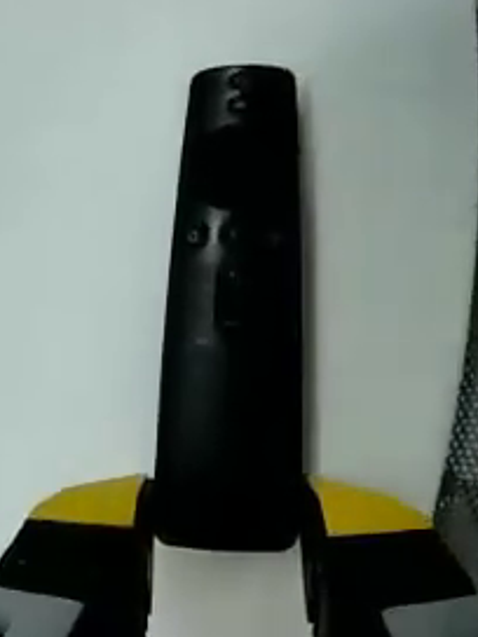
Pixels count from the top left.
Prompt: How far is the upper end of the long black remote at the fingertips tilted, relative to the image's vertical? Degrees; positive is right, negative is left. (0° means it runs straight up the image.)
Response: 0

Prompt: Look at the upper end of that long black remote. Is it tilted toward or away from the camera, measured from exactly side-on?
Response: away from the camera

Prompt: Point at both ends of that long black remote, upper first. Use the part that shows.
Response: (238, 66) and (235, 549)

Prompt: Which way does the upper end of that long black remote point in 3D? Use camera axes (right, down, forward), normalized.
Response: x=0.00, y=-0.98, z=0.18

